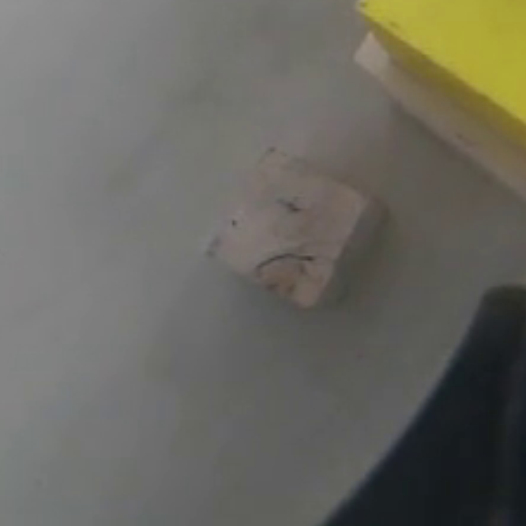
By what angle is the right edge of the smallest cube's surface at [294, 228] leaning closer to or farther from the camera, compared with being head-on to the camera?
12 deg closer
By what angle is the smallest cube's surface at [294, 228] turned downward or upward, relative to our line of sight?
5 deg up
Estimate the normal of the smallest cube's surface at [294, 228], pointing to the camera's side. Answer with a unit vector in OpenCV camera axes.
(-0.24, -0.05, -0.97)
